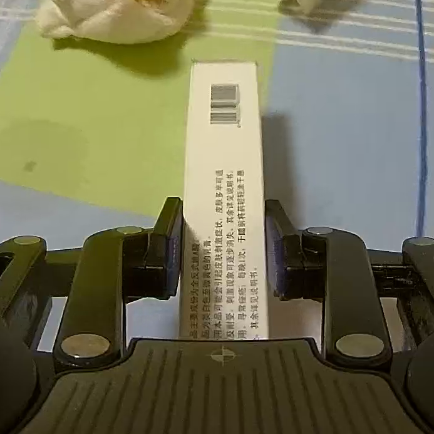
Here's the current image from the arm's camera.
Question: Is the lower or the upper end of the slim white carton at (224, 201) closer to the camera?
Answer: the lower end

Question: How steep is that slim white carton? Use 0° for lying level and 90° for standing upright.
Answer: 10 degrees

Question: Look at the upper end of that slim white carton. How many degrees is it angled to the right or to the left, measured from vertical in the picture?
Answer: 0 degrees

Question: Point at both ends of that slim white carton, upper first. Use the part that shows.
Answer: (225, 62) and (224, 339)

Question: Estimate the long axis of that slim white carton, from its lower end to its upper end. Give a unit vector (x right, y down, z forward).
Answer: (0.01, -0.91, 0.42)

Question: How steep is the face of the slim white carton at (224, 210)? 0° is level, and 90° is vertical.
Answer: 11 degrees

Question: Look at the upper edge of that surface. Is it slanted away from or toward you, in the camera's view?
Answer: away from me

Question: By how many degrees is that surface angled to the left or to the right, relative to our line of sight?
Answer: 3 degrees to the left

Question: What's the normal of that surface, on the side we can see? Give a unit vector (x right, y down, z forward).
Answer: (-0.06, -0.42, -0.90)

